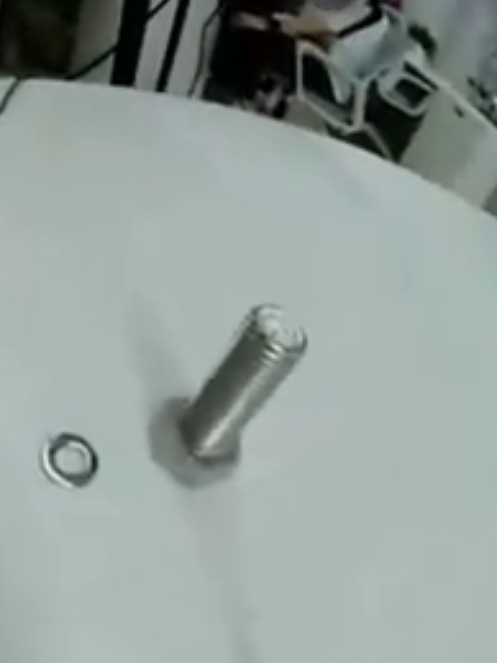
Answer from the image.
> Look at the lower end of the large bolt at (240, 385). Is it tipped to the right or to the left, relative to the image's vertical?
left
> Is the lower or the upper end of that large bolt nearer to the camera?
the upper end
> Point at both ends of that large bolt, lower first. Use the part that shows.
(190, 454) and (287, 315)
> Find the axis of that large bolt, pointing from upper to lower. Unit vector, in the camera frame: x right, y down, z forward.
[-0.45, 0.68, 0.58]
